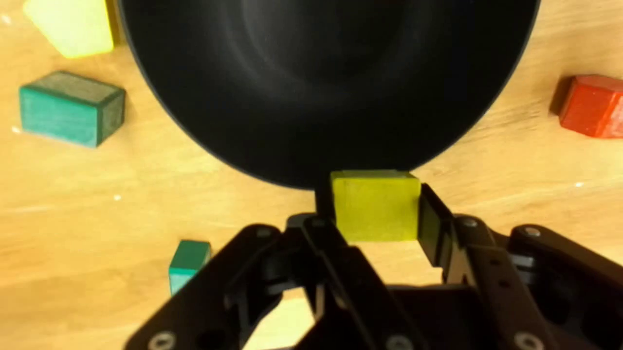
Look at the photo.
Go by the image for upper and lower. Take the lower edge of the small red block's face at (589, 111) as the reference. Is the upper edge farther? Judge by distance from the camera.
no
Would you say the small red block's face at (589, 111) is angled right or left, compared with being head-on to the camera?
left
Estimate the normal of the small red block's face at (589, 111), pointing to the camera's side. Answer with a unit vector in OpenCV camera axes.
[-0.87, 0.29, -0.40]
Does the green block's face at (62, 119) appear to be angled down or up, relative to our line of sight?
down
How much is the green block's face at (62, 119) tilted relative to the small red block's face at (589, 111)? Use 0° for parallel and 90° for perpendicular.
62 degrees
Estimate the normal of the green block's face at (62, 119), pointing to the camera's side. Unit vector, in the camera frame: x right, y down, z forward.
[0.03, 0.50, -0.87]
